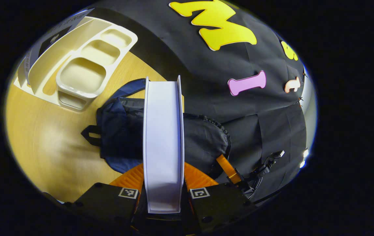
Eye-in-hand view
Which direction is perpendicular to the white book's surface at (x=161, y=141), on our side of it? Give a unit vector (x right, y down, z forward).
x=0.23, y=-0.24, z=-0.94
